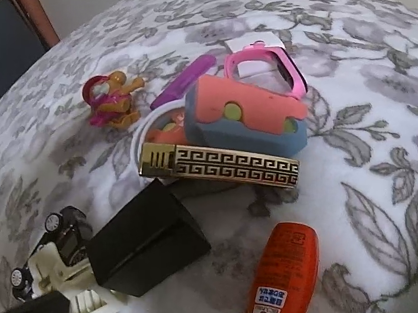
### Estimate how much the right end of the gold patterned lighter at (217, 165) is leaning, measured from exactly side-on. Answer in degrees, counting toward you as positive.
-15

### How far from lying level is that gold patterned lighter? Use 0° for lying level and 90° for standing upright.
29 degrees

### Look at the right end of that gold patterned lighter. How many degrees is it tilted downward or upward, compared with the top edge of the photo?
downward by 6 degrees

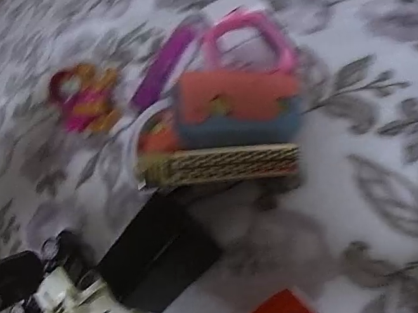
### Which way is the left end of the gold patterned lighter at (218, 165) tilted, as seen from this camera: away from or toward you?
toward me

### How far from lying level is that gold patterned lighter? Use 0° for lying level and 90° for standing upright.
30 degrees

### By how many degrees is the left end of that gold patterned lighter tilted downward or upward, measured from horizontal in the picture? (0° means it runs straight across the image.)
downward by 4 degrees

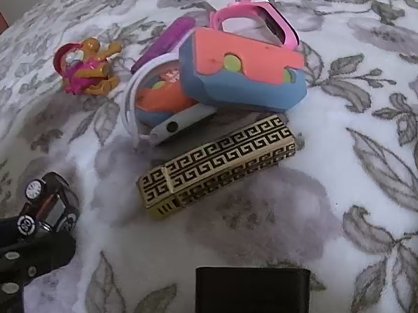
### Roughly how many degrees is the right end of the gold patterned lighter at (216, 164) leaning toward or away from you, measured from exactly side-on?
away from me by 4 degrees

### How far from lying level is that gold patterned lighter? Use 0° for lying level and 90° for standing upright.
1 degree

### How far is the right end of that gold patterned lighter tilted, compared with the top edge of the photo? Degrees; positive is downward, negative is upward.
-27

